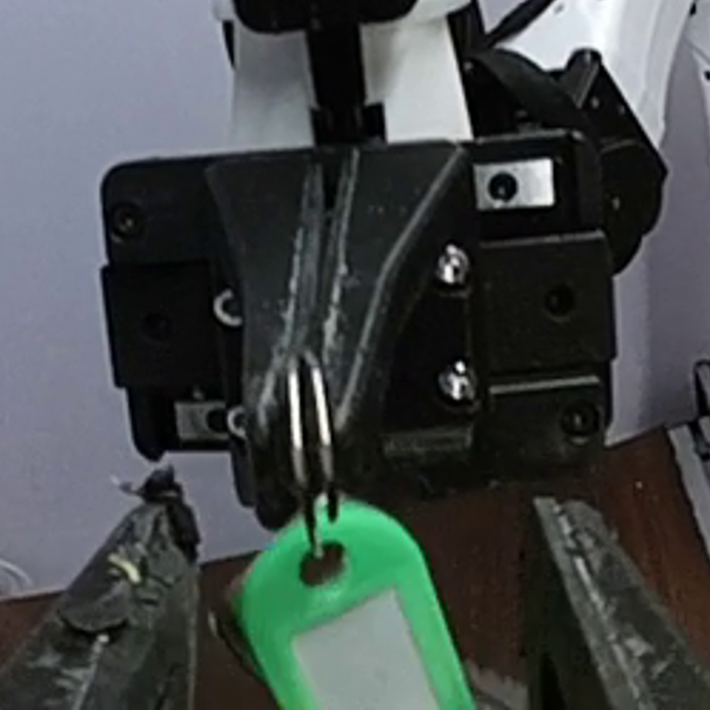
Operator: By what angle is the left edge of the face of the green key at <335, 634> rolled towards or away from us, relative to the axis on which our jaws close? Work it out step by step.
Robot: Normal (right, down, forward): x=-0.07, y=0.25, z=-0.97
Line between the fingertips: x=1.00, y=0.00, z=-0.02
Result: away from us by 3 degrees
